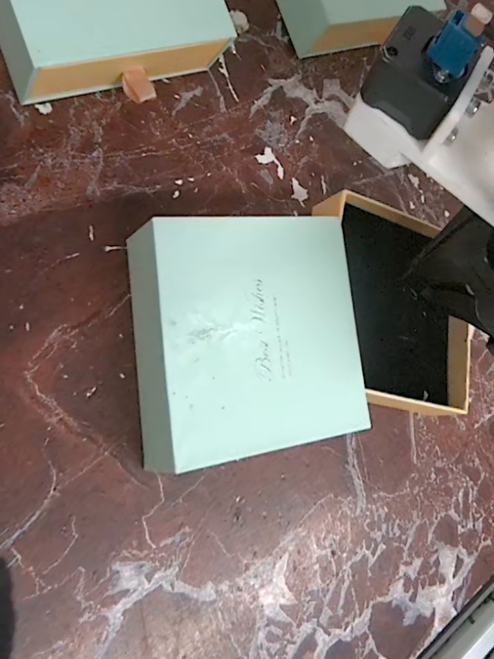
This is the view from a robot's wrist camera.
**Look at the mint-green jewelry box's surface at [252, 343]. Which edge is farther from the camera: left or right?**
Right.

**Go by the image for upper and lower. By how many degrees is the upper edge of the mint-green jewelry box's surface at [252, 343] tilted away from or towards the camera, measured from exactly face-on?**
Away by 7 deg.

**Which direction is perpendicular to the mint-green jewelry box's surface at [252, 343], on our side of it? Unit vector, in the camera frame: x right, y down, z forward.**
[0.43, -0.13, -0.89]

